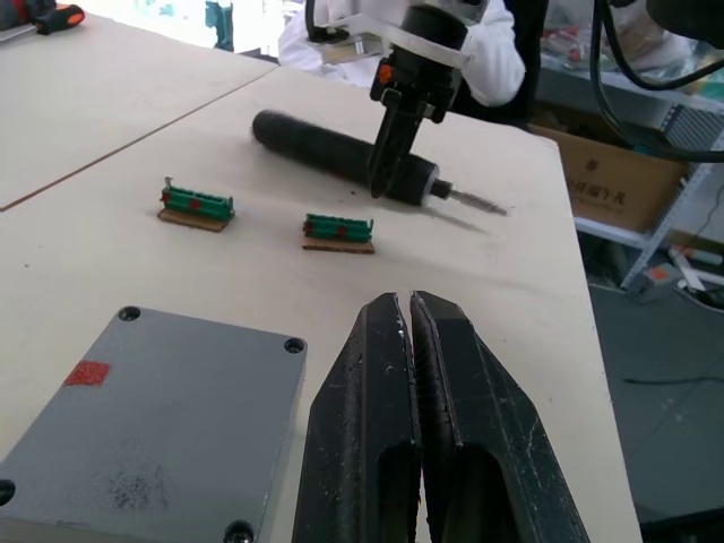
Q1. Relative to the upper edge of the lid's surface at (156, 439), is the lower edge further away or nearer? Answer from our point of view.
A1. nearer

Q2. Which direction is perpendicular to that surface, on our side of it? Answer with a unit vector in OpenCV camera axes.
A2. [0.19, -0.77, -0.60]

